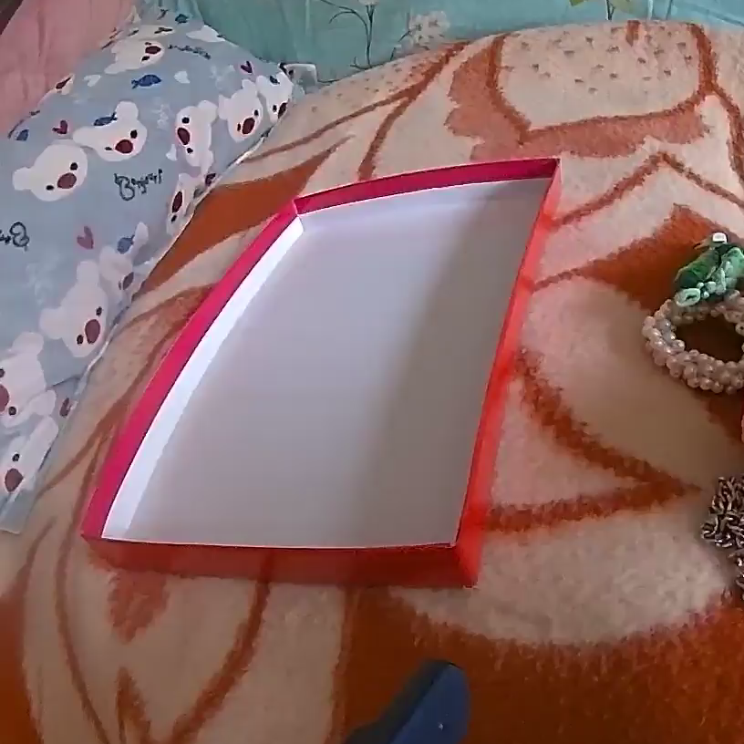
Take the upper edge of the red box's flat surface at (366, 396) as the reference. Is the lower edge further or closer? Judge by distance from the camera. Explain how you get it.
Normal (right, down, forward): x=-0.36, y=-0.70, z=-0.62
Result: Closer

